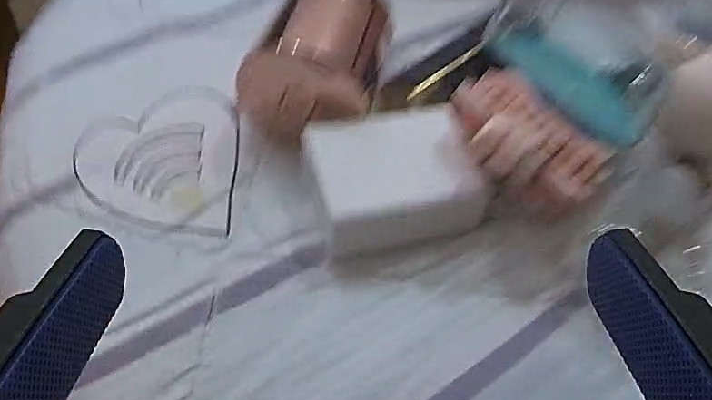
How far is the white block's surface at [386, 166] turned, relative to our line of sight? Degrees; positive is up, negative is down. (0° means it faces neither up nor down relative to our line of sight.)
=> 35
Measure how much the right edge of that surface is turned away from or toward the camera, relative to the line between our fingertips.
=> 0°
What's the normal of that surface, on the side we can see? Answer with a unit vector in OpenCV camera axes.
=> [0.02, -0.52, -0.85]
